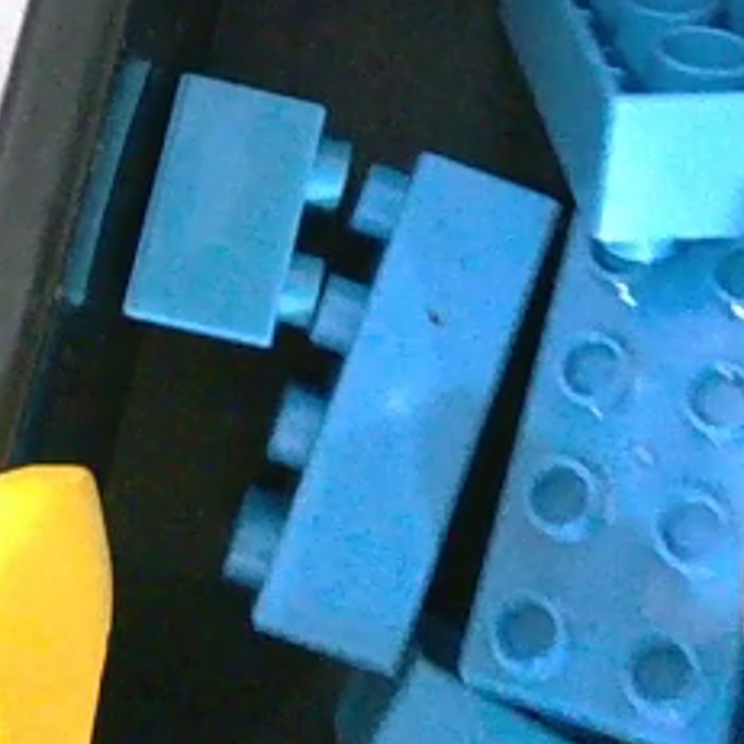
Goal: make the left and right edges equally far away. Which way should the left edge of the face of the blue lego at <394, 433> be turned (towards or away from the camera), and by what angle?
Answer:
Turn it 4° away from the camera.
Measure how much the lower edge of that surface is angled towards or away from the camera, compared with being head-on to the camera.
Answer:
6° away.
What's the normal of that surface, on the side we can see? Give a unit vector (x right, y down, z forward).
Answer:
[0.05, 0.06, -1.00]
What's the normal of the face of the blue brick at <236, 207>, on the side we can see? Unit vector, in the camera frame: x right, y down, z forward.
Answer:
[0.11, 0.08, -0.99]
